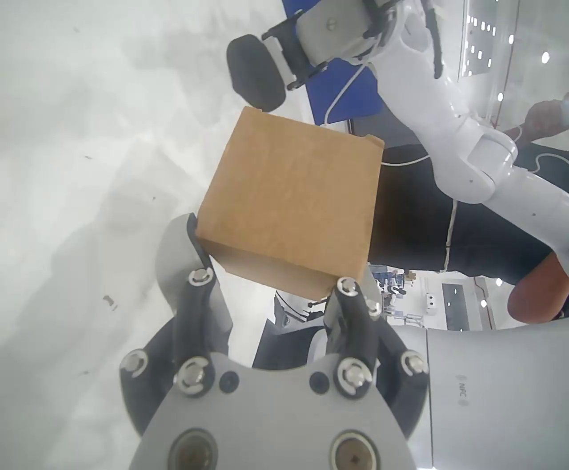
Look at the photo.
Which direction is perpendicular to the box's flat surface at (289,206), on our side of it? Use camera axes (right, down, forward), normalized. [0.05, -0.27, -0.96]
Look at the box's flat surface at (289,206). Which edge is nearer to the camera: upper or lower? Lower.
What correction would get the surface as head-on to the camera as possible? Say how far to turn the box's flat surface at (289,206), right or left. Turn it 4 degrees left.
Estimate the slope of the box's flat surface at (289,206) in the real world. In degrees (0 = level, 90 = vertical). 63 degrees.
